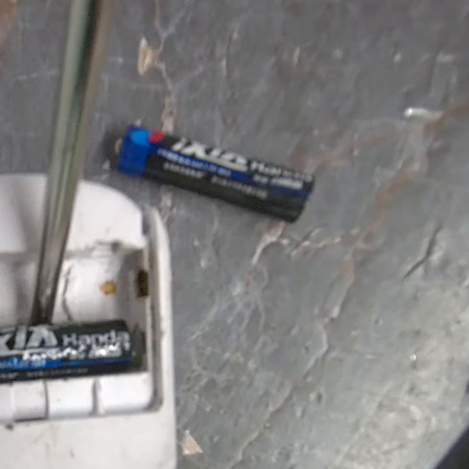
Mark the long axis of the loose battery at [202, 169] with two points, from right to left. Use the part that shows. [307, 202] and [104, 138]
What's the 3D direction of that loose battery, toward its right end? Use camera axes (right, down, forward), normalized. x=0.93, y=0.35, z=0.12
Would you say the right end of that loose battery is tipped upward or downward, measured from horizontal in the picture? down
